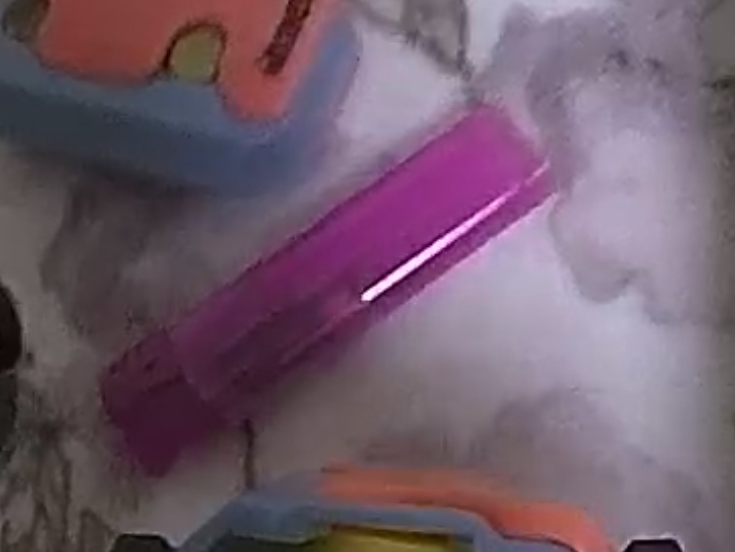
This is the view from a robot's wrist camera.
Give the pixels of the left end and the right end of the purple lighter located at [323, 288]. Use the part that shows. [115, 438] and [531, 138]
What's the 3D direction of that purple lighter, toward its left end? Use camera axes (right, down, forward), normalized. (-0.81, 0.59, 0.02)
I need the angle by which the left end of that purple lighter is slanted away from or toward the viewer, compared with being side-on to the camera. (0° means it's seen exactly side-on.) away from the viewer by 4 degrees
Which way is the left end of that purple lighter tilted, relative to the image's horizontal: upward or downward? downward
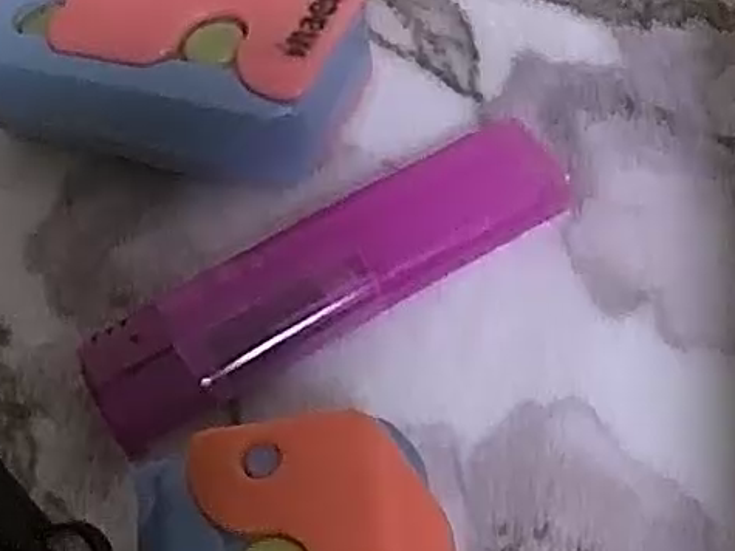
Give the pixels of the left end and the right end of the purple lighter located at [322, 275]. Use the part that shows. [95, 410] and [555, 151]
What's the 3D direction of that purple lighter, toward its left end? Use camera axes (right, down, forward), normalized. (-0.86, 0.49, -0.15)
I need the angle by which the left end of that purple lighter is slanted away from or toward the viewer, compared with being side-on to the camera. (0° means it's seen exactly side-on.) toward the viewer by 7 degrees
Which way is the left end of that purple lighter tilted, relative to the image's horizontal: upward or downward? downward
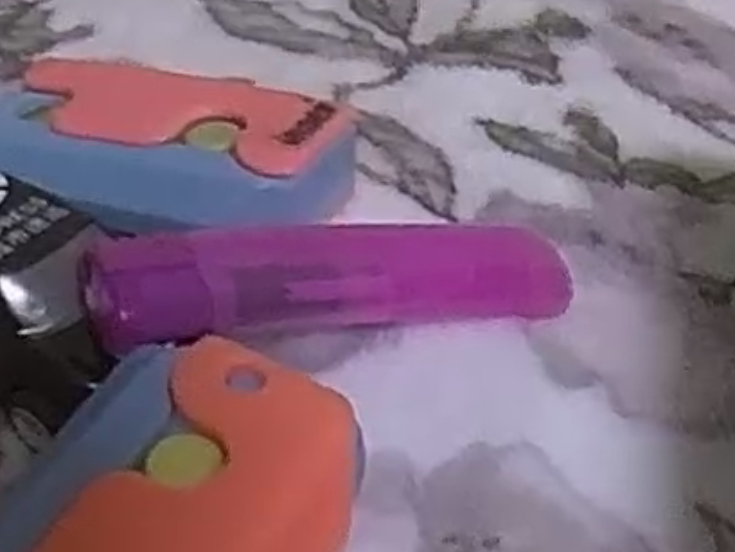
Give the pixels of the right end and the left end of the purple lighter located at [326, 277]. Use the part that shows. [572, 278] and [81, 297]
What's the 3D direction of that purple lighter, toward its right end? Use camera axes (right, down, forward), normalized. (0.86, -0.03, 0.52)
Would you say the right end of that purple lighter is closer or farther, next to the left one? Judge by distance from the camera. farther
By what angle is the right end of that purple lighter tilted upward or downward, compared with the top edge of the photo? upward by 2 degrees
